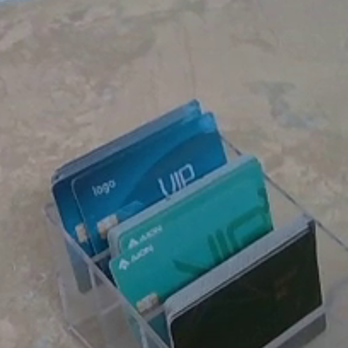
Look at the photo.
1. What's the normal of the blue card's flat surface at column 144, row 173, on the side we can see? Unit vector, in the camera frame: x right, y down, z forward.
x=0.63, y=-0.01, z=-0.77
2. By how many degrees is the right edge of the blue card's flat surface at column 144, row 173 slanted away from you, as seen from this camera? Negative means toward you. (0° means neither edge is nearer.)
37
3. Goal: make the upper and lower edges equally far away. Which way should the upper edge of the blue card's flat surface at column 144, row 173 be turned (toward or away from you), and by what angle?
turn it toward me by 1 degree
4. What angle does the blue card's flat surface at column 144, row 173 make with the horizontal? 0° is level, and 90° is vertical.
55 degrees
